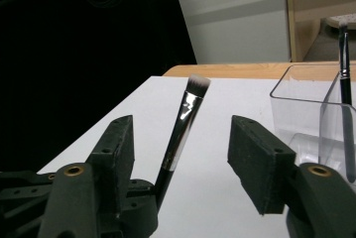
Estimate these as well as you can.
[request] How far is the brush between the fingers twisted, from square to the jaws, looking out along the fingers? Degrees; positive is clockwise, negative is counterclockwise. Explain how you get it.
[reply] Ends: lower 154,209; upper 200,76
Axis, upper to lower (right, down, forward): x=-0.30, y=0.90, z=0.32
Fingers: x=-0.07, y=-0.30, z=0.95
Result: 16
